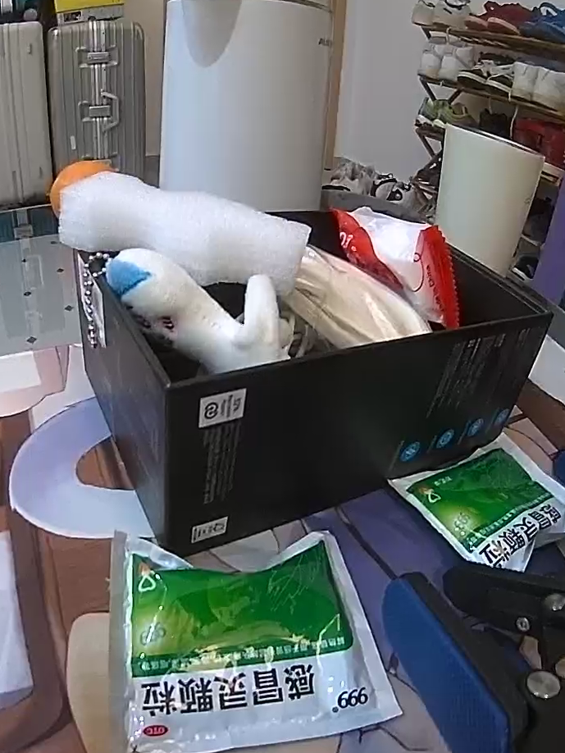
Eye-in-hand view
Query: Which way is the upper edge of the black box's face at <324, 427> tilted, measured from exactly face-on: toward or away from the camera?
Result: toward
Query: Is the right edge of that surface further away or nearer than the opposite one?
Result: further away
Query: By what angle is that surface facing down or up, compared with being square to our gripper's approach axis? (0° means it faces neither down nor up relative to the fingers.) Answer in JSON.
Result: {"direction": "down", "degrees": 27}
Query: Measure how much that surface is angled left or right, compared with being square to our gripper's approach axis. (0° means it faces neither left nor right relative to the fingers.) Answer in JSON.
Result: {"direction": "right", "degrees": 23}
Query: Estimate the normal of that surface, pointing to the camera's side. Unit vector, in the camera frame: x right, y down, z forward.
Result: (0.50, 0.55, -0.66)
